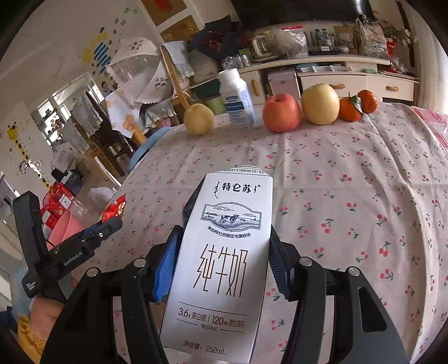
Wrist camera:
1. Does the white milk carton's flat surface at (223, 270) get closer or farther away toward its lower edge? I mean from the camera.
Closer.
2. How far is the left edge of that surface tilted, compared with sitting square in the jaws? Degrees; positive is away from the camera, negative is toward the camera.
3
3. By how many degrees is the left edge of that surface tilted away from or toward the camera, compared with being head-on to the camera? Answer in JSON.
{"direction": "away", "degrees": 3}
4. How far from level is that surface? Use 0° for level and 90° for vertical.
20 degrees.
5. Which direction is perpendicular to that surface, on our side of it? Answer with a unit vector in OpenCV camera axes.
(-0.05, -0.62, -0.78)
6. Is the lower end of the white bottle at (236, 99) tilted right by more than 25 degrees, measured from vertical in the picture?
No.
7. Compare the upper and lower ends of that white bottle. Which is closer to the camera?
Upper.
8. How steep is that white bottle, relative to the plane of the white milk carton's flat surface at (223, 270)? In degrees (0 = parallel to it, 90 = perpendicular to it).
71 degrees.
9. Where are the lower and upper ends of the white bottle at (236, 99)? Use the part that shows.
(244, 130) and (227, 69)
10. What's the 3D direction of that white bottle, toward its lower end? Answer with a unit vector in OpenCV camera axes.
(0.28, 0.75, 0.59)
